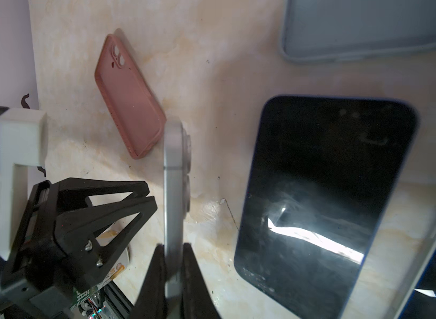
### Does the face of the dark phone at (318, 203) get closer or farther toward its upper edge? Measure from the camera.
closer

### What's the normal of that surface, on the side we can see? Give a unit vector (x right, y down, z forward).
(-0.47, 0.16, -0.87)

